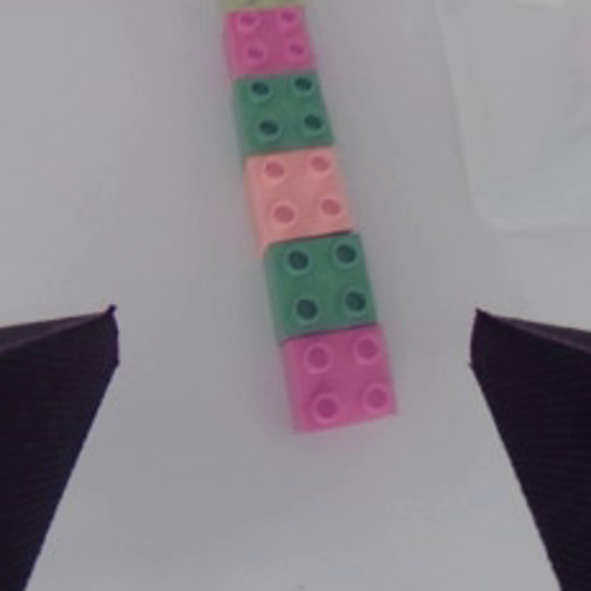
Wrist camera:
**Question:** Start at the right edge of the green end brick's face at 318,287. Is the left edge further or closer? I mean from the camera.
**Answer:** closer

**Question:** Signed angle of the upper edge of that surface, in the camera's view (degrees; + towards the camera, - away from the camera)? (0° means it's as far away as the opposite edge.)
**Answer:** -12

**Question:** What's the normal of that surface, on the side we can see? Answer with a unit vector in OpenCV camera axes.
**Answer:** (0.14, -0.19, -0.97)

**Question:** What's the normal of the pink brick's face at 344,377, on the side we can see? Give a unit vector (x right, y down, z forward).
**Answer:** (0.14, -0.17, -0.98)

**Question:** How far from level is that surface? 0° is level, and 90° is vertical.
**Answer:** 2°

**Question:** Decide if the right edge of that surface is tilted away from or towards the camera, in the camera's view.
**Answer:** away from the camera

